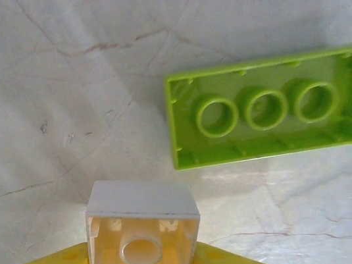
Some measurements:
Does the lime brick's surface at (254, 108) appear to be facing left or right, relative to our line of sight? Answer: right
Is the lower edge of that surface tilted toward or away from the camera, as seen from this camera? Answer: away
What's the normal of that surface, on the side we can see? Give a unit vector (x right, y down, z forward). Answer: [0.13, 0.23, -0.96]
